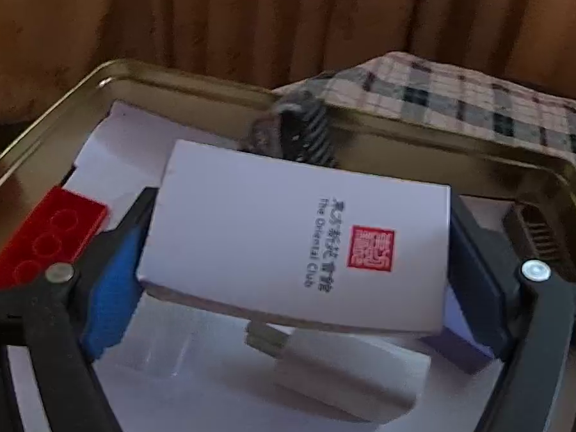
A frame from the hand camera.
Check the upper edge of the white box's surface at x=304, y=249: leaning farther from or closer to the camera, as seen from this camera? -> farther
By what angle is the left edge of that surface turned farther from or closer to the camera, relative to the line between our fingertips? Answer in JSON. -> {"direction": "none", "degrees": 0}
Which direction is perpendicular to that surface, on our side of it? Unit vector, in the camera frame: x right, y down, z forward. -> (-0.01, -0.30, -0.95)
